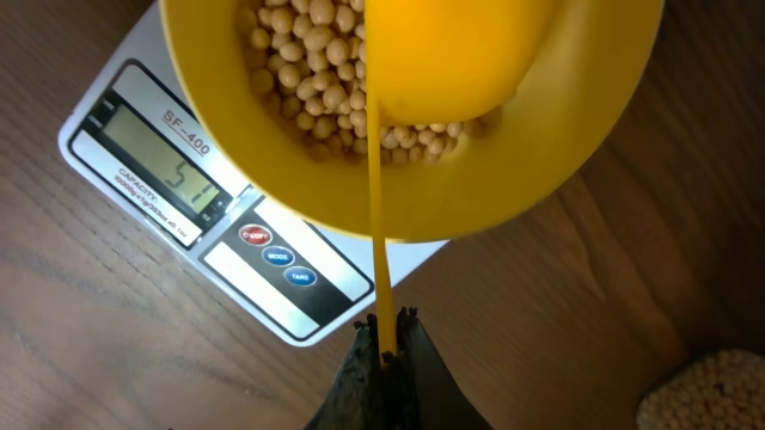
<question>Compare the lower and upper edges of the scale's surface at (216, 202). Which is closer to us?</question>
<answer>the upper edge</answer>
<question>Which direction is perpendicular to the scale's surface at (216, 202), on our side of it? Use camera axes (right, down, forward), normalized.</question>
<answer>x=-0.04, y=0.40, z=-0.92</answer>
